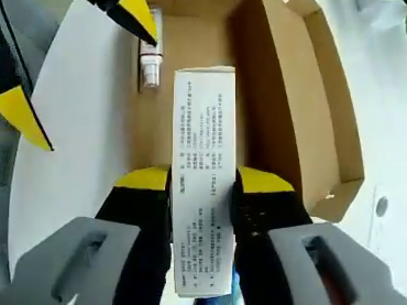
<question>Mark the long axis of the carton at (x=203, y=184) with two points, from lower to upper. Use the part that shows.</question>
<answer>(x=201, y=298) and (x=205, y=66)</answer>
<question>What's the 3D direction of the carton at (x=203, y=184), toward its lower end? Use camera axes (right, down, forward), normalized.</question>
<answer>(-0.01, 1.00, 0.05)</answer>
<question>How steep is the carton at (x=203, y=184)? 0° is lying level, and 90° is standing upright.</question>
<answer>7 degrees</answer>
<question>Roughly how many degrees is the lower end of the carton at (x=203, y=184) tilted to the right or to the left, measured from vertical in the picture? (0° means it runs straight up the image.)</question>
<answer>1 degree left</answer>
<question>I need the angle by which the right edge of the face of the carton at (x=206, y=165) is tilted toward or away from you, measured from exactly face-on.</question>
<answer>2 degrees away</answer>
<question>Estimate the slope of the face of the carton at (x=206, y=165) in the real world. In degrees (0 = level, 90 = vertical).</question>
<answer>14 degrees</answer>
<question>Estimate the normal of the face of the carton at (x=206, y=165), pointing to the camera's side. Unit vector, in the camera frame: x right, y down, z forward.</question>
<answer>(0.03, 0.05, -1.00)</answer>
